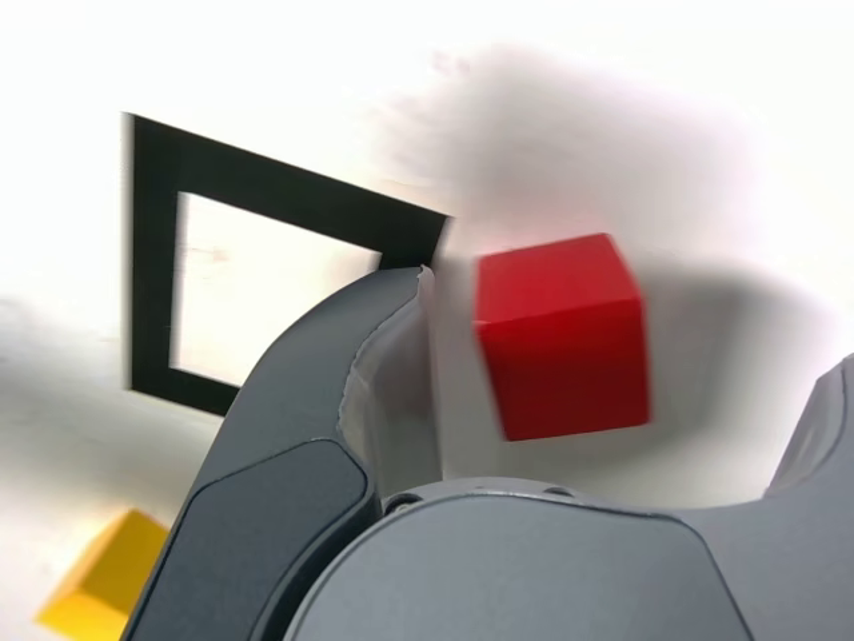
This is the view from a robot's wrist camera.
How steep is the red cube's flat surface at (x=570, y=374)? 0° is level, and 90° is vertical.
3 degrees
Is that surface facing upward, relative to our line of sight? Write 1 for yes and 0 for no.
0
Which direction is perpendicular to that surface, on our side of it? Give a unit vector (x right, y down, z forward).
(-0.09, 0.46, -0.88)
